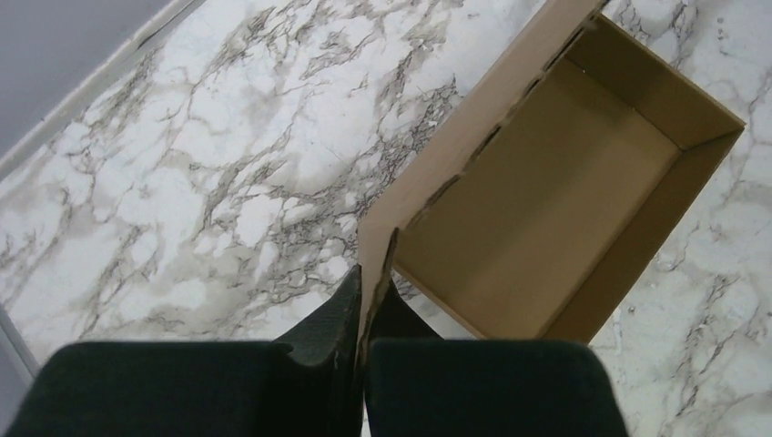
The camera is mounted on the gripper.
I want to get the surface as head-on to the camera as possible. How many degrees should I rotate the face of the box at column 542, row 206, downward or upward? Turn it 10° downward
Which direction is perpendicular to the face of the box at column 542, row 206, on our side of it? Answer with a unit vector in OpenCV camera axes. x=-0.03, y=-0.13, z=-0.99
